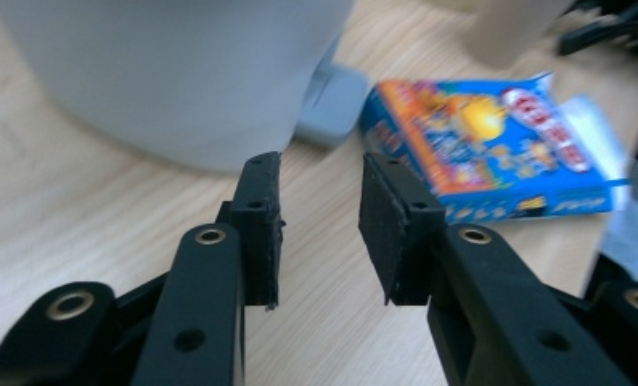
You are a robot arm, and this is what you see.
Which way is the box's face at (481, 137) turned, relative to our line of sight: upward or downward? upward
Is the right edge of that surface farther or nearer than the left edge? farther
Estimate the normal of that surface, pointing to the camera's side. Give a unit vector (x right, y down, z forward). [0.29, -0.53, -0.80]
